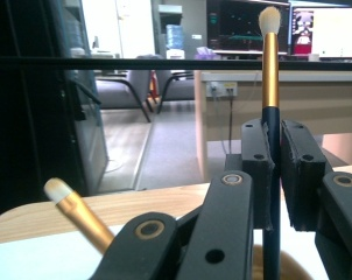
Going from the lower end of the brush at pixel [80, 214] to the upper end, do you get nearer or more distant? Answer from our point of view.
more distant
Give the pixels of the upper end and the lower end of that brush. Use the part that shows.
[49, 180] and [109, 248]
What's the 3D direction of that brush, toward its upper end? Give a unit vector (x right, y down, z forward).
(-0.65, -0.72, 0.23)
